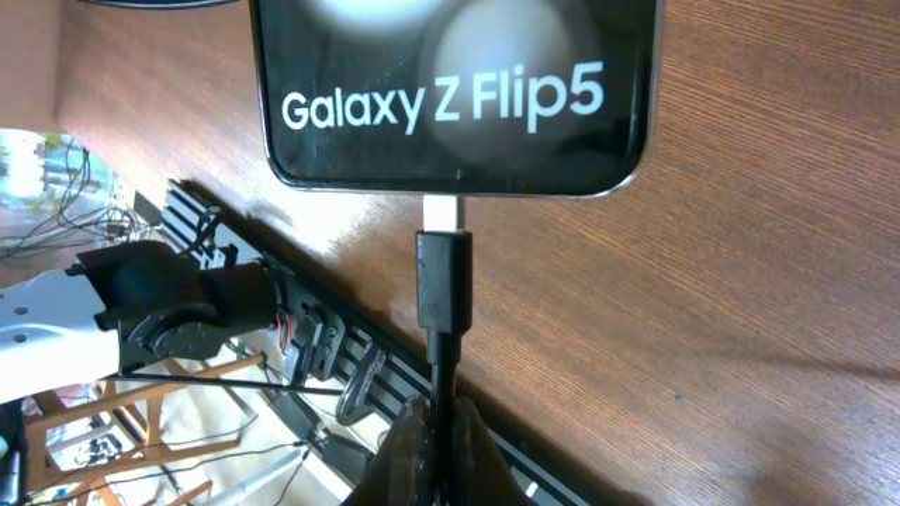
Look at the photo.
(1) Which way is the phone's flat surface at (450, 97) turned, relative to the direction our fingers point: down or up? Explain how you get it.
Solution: Normal (right, down, forward): [-0.43, 0.23, -0.87]
Fingers: [0.00, -0.42, 0.91]
Result: Up
